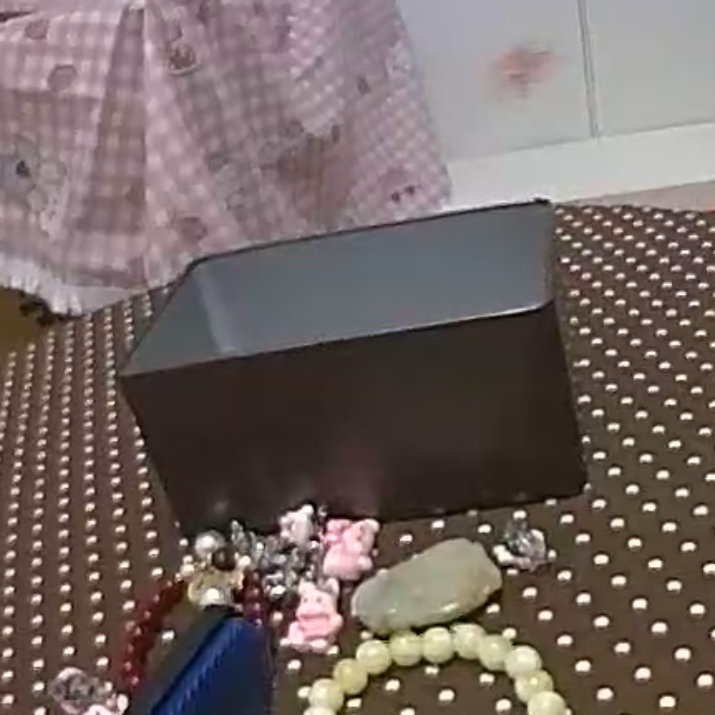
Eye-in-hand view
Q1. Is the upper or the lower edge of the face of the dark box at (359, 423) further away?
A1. the lower edge

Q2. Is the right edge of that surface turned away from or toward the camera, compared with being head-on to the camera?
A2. toward the camera

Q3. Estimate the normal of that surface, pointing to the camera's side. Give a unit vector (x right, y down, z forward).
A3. [-0.15, 0.47, -0.87]

